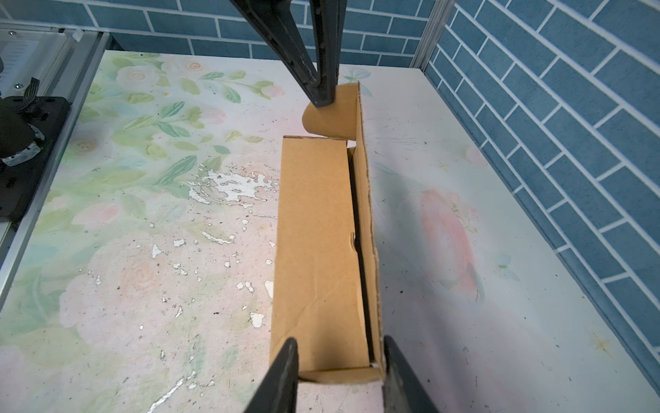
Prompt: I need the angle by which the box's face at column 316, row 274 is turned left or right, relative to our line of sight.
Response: 3 deg left.

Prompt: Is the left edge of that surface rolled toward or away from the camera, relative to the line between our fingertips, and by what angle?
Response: 1 deg toward.

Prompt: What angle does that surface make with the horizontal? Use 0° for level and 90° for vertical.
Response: 11 deg.

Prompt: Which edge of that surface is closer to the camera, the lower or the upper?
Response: Lower.

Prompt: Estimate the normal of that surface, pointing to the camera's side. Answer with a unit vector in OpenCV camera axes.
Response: x=0.00, y=-0.49, z=-0.87

